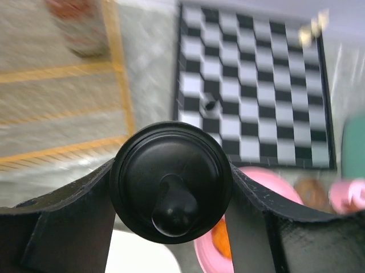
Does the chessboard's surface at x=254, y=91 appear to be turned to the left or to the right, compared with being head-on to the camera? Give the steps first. Normal (right, down, forward): [0.18, -0.21, -0.96]
Result: Right
